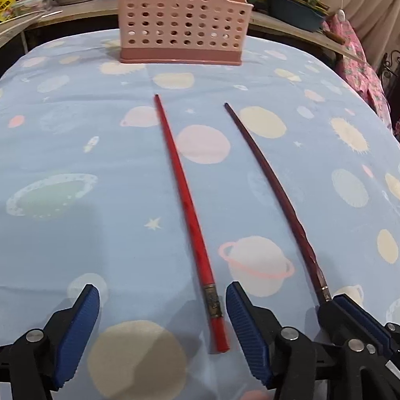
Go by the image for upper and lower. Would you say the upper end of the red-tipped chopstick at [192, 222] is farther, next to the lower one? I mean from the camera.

yes

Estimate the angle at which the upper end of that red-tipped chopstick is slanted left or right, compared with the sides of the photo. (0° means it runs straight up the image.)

15 deg left

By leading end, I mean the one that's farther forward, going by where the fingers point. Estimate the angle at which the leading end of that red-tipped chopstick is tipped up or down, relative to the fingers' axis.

45 deg up

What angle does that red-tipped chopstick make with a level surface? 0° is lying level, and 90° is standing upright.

0 deg

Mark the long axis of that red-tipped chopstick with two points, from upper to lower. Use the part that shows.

[155, 94] and [223, 352]

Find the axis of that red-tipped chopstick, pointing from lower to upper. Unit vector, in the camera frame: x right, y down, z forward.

(-0.25, -0.81, 0.54)

